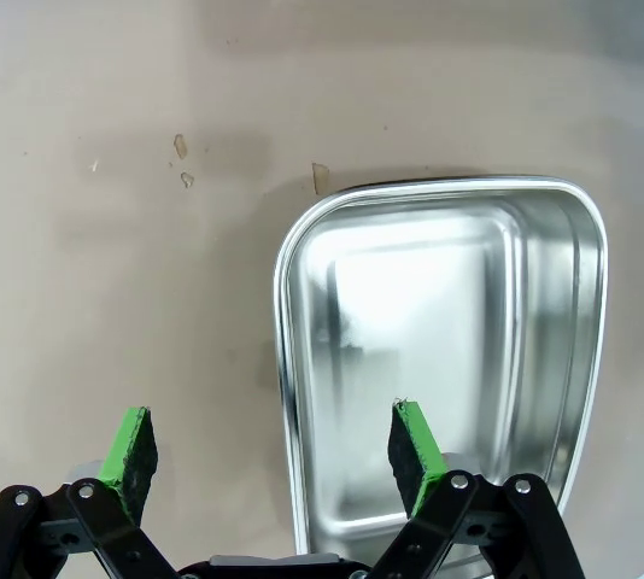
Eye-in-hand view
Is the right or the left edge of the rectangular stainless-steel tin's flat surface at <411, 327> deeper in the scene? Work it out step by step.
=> Normal (right, down, forward): (0.13, 0.21, -0.97)
Result: right
